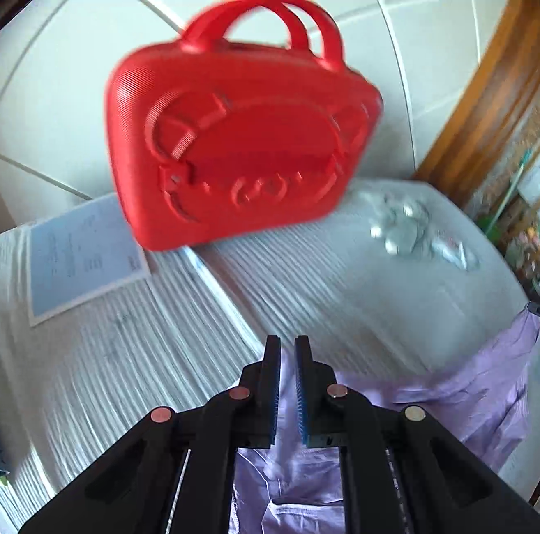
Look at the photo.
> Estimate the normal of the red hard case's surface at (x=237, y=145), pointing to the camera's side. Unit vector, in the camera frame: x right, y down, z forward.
[0.42, 0.78, -0.47]
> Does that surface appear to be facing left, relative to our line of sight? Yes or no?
No
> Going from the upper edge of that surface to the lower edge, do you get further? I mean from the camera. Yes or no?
Yes
